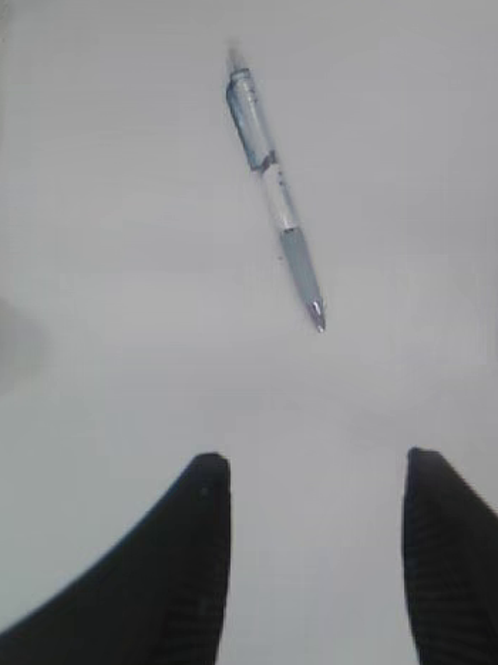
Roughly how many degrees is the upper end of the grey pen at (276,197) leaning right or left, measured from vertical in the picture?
left by 20 degrees

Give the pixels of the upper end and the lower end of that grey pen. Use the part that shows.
(225,51) and (324,330)

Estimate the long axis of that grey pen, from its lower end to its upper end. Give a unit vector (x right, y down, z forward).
[-0.34, -0.94, -0.04]

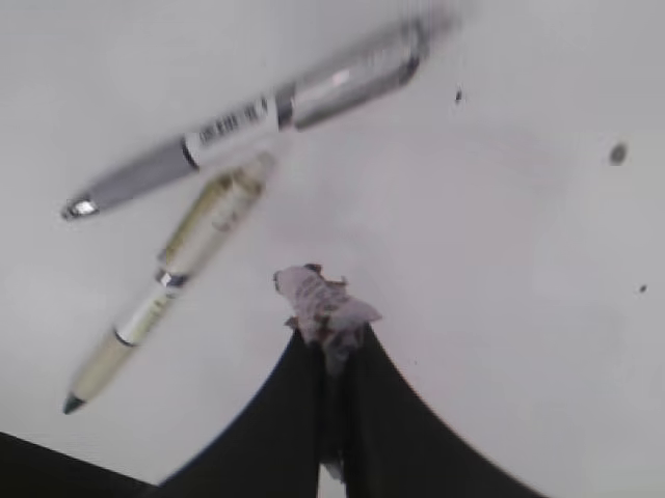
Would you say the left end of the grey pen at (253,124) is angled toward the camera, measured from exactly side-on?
no

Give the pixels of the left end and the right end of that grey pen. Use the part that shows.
(61,214) and (435,38)

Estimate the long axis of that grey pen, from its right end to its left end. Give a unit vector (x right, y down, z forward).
[-0.91, 0.37, 0.21]

